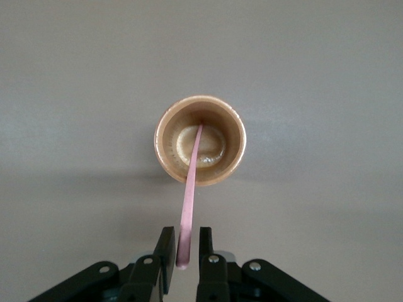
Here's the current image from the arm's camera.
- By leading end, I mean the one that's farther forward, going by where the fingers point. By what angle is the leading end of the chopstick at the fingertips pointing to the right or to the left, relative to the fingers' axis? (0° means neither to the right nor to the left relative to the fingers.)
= 2° to the right
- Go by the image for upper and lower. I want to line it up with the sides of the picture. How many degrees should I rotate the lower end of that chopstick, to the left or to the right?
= turn it 7° to the right
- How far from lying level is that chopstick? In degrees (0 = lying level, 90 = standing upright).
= 63°
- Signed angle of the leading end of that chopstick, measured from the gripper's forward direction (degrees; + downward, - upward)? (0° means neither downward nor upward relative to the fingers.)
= -20
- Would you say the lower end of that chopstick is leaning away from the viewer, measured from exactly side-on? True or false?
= false
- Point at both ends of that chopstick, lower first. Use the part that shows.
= (180, 269) and (198, 124)
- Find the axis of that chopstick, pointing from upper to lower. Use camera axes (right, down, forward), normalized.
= [-0.03, 0.45, -0.89]
